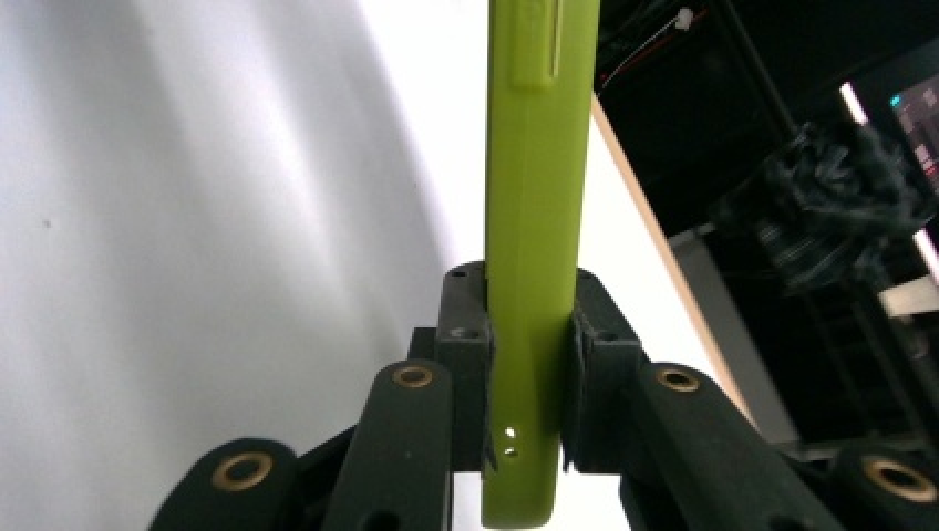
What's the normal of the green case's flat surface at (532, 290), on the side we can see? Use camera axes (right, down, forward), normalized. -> (-0.03, 0.26, -0.97)
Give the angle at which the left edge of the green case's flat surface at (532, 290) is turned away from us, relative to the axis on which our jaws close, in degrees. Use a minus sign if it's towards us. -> 2
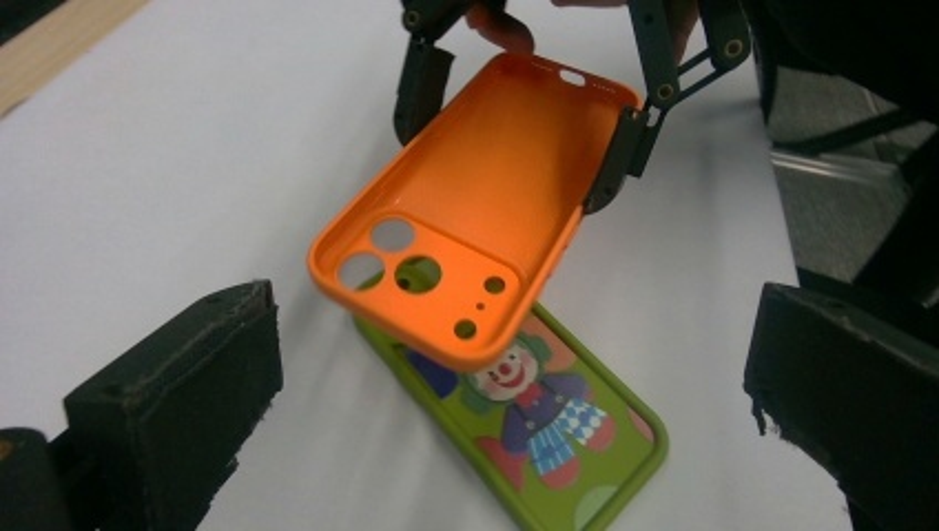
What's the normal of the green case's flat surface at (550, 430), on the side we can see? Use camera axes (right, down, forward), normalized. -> (0.07, -0.56, -0.82)
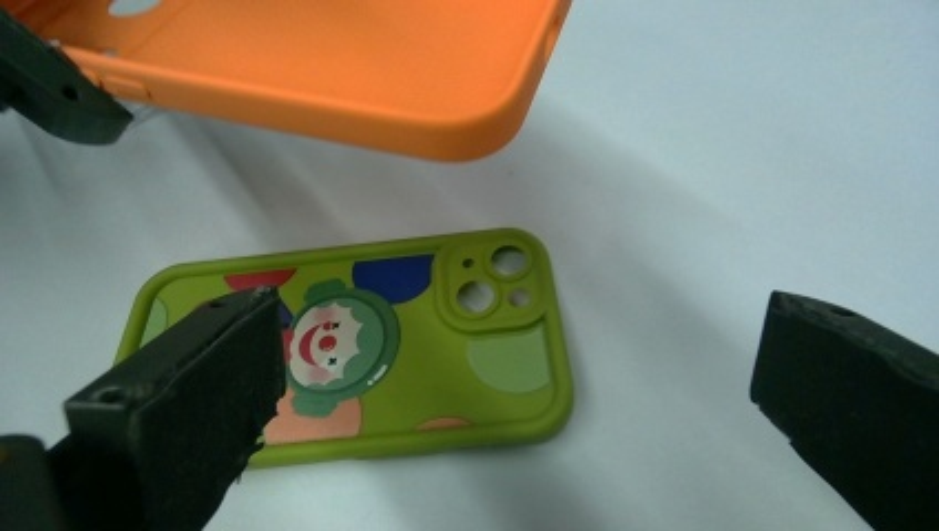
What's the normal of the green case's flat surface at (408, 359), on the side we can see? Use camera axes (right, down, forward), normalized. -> (-0.08, -0.51, -0.86)
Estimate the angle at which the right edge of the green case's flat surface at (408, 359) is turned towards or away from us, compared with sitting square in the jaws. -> towards us by 5°
